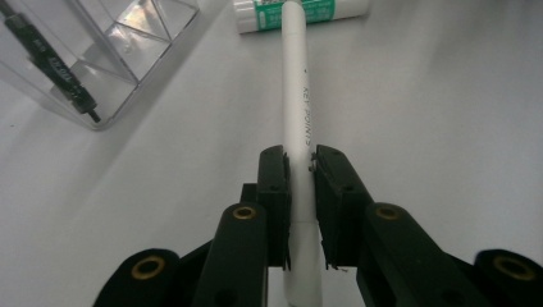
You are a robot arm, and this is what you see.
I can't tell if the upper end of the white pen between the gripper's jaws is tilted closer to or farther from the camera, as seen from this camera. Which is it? farther from the camera
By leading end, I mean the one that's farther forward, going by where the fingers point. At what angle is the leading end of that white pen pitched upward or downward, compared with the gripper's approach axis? 54° upward
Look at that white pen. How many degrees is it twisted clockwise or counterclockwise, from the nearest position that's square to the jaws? 2° counterclockwise
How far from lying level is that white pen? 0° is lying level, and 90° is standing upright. 6°
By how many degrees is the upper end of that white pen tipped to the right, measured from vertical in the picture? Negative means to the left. -3
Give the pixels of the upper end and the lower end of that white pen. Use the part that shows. (290,0) and (307,306)
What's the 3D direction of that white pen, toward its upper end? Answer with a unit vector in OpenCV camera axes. x=-0.02, y=-0.95, z=0.30
